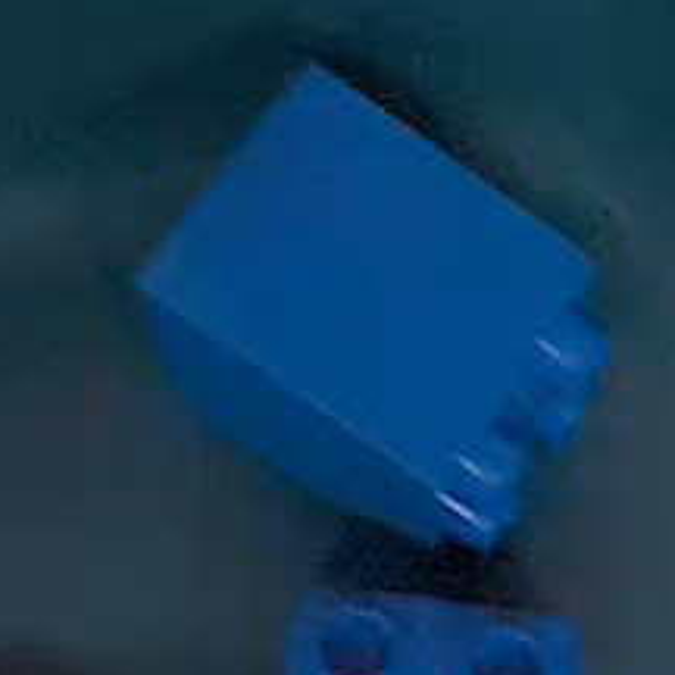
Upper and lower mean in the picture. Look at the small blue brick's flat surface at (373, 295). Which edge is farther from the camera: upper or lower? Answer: the upper edge
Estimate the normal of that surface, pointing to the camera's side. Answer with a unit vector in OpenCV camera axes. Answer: [-0.01, -0.33, -0.94]
